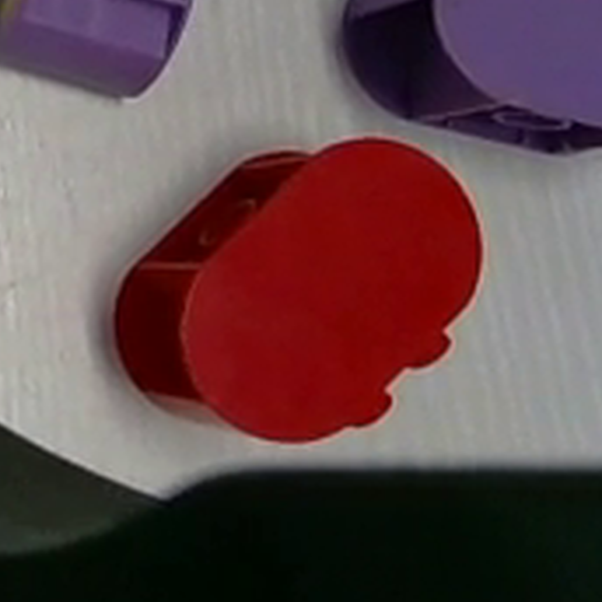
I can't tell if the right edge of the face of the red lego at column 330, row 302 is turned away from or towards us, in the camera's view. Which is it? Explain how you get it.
Normal (right, down, forward): (0.45, 0.01, -0.89)
Result: Away

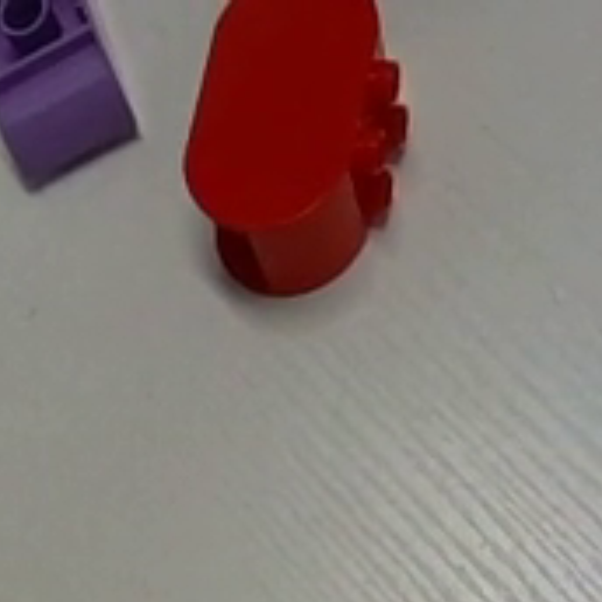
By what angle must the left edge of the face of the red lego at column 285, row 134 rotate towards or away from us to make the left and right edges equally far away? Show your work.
Normal (right, down, forward): (-0.18, -0.43, -0.88)
Result: Turn it 13 deg towards us

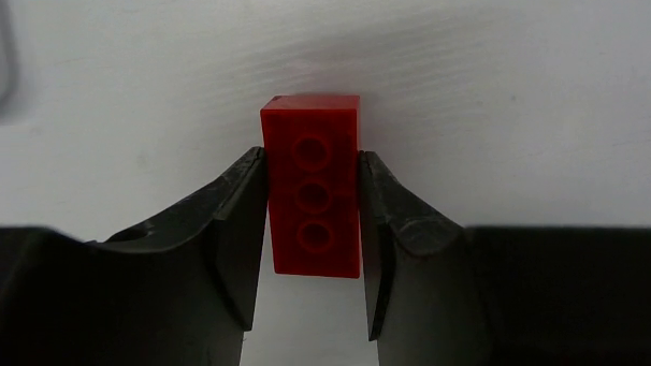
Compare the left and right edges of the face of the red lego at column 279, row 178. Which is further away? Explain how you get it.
Normal (right, down, forward): (-0.10, 0.44, -0.89)
Result: Left

